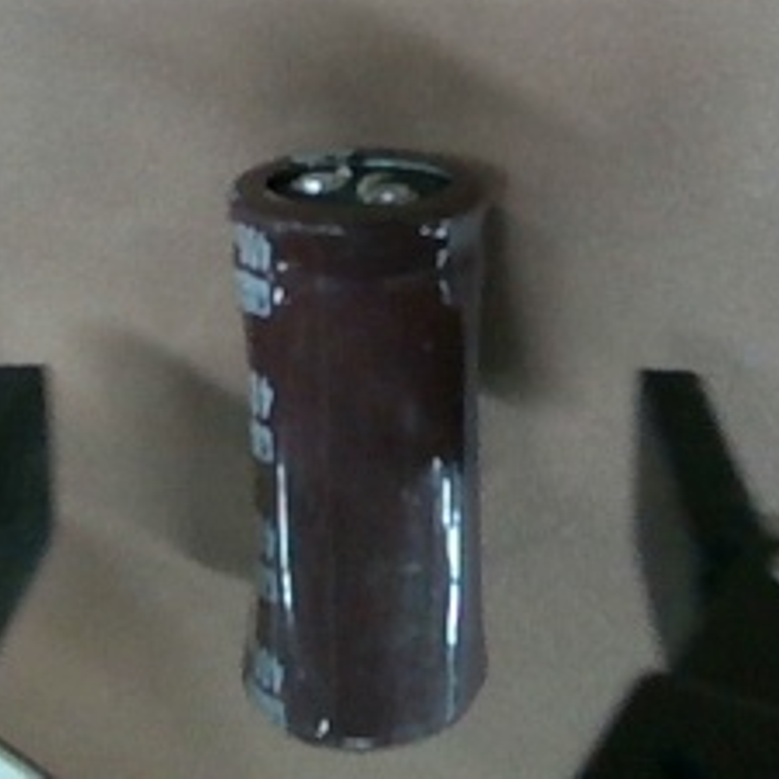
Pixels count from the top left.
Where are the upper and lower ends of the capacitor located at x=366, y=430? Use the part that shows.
x=353, y=150 and x=381, y=748
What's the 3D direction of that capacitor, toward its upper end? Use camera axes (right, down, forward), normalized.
x=-0.04, y=-0.90, z=-0.44
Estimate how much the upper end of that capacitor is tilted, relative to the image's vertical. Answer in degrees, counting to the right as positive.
-3
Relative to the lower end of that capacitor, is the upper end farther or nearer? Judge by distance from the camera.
nearer
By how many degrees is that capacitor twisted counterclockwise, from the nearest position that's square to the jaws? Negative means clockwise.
1
